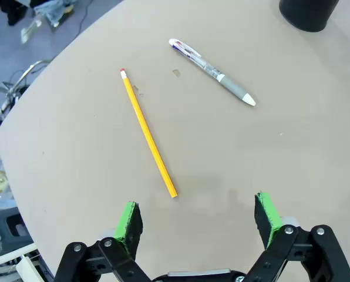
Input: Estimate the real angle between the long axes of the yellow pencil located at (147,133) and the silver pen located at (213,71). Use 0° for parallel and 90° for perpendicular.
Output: 21°
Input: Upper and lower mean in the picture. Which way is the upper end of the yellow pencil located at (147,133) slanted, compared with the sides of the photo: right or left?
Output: Left
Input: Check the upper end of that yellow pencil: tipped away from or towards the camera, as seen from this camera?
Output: Away
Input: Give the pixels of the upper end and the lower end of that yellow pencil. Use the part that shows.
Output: (121,69) and (174,196)
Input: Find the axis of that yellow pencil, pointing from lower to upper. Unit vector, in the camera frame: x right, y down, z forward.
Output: x=-0.40, y=-0.89, z=0.20
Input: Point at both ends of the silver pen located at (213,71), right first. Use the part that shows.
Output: (254,105) and (169,39)
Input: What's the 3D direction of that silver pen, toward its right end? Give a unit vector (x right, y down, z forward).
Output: x=0.69, y=0.68, z=-0.26
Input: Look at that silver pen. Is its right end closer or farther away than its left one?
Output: Closer
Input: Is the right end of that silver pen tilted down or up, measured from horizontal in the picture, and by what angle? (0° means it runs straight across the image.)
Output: Down by 38°
